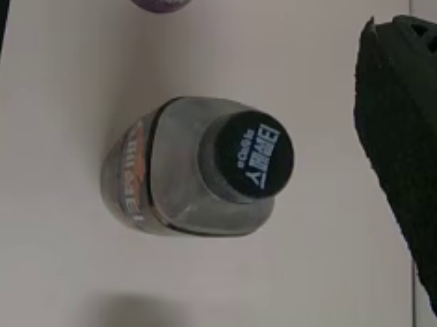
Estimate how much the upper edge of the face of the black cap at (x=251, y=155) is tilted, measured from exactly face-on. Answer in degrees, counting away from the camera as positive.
7
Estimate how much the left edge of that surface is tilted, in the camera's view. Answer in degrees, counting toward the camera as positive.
24
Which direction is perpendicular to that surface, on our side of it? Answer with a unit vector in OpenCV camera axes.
[0.36, -0.10, -0.93]
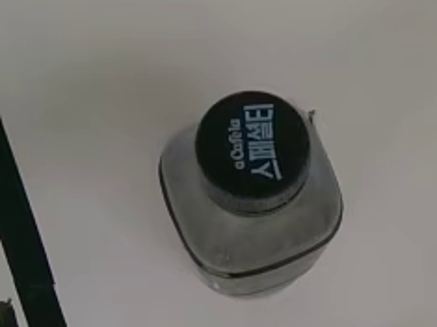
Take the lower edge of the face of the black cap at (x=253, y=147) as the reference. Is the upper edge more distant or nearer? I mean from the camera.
More distant.
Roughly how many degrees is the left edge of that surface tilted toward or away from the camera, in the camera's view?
0 degrees.
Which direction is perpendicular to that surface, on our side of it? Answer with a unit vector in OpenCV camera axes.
[-0.05, -0.31, -0.95]
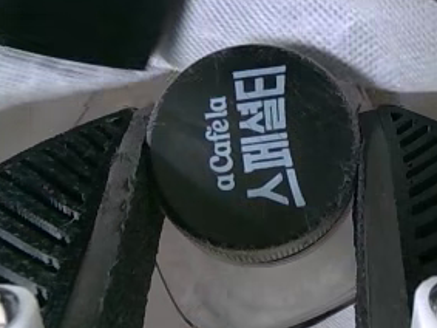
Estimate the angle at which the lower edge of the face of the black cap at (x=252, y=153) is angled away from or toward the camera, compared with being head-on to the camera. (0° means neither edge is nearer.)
6 degrees toward.
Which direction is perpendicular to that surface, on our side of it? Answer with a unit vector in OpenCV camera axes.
[-0.21, -0.09, -0.97]
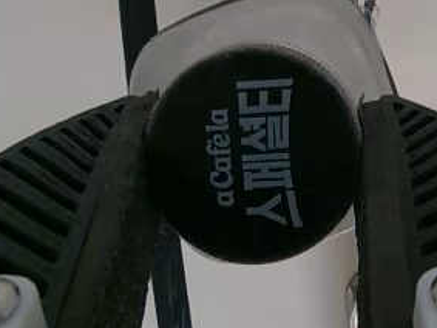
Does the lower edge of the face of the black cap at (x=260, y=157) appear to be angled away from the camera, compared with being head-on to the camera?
Yes.
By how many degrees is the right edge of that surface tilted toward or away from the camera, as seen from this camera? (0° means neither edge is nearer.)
7 degrees toward.
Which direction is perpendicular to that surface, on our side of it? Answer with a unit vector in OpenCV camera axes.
[-0.17, 0.33, -0.93]
